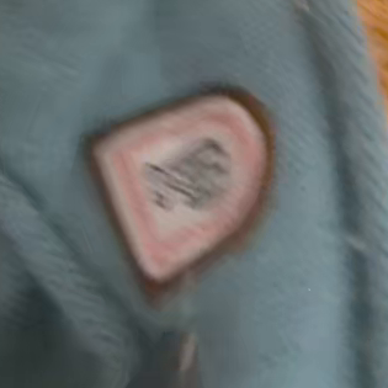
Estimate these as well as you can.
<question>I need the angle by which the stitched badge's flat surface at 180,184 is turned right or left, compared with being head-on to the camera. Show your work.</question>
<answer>Normal (right, down, forward): x=-0.25, y=-0.16, z=-0.95
Result: 16° left</answer>
